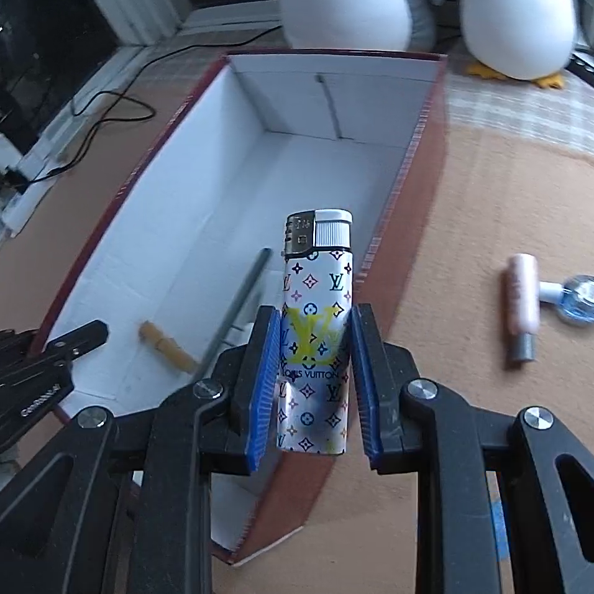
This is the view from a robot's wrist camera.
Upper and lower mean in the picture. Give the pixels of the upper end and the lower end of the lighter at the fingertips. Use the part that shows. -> (318, 209) and (311, 453)
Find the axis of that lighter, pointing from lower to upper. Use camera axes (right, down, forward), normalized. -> (0.04, -1.00, 0.09)
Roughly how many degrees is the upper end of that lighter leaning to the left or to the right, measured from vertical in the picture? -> 2 deg right.
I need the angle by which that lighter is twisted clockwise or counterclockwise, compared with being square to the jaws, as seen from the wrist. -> 2 deg CW.
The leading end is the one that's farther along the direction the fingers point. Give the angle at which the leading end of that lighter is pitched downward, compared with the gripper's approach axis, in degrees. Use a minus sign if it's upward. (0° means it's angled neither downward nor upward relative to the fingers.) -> -58
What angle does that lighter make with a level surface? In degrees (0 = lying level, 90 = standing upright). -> 16 deg.
